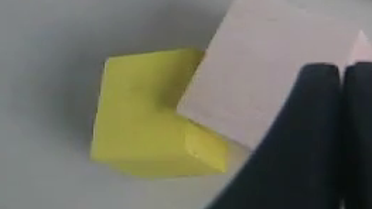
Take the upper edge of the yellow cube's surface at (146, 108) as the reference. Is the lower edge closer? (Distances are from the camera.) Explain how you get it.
Normal (right, down, forward): [-0.47, -0.28, -0.84]
Result: Yes.
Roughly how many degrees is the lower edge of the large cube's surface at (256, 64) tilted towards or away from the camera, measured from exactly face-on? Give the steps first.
Normal (right, down, forward): [-0.43, -0.27, -0.86]
Result: Towards by 19 degrees.
